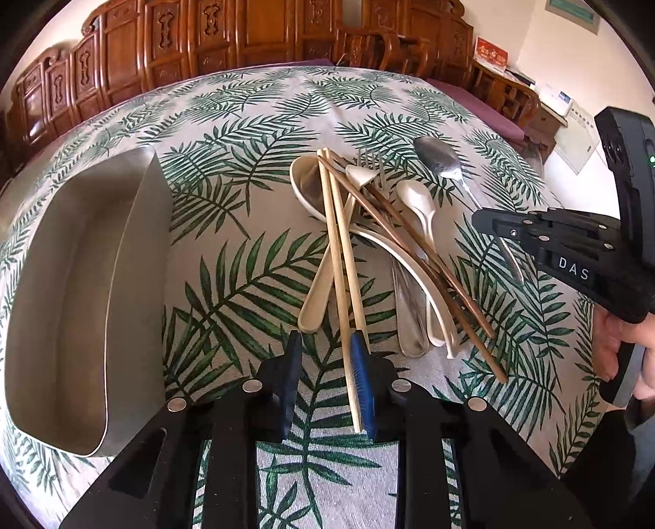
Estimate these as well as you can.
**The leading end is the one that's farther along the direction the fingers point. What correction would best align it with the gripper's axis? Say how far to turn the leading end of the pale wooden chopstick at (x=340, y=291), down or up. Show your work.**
Ends: upper (x=321, y=149); lower (x=356, y=433)
Axis, lower to upper (right, down, forward): [-0.10, -0.93, 0.36]
Fingers: [-0.01, -0.22, 0.97]
Result: turn it 56° down

